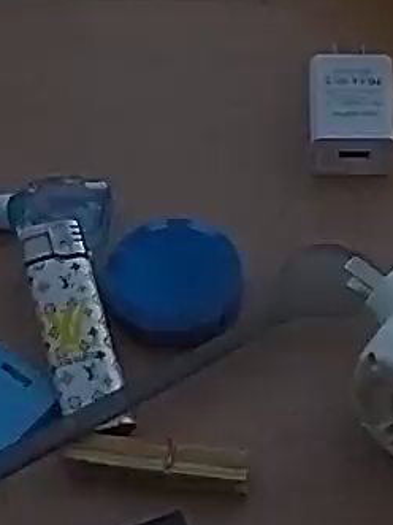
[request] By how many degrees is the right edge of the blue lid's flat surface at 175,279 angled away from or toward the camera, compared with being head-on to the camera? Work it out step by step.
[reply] Normal (right, down, forward): x=-0.07, y=-0.55, z=-0.83
Result: 6 degrees toward the camera
